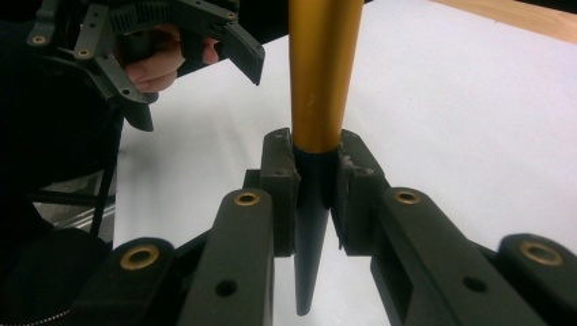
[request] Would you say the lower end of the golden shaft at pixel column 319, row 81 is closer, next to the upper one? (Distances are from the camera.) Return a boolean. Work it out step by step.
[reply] Ends: lower column 316, row 153; upper column 322, row 0
Axis, upper to lower (right, down, forward): [0.03, 0.73, 0.68]
Result: false
